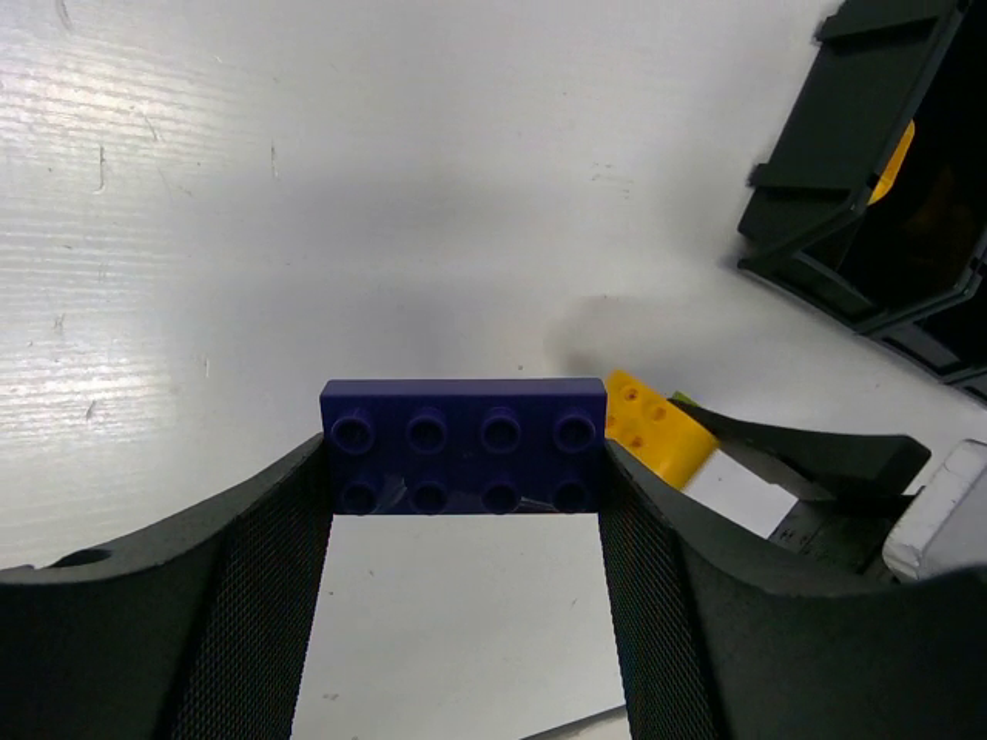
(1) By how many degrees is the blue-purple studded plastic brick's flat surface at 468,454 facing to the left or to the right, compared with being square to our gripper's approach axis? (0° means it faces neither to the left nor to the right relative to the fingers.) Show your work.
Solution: Normal (right, down, forward): (0.01, 0.27, -0.96)
Fingers: (0.01, -0.77, 0.64)
Result: 1° right
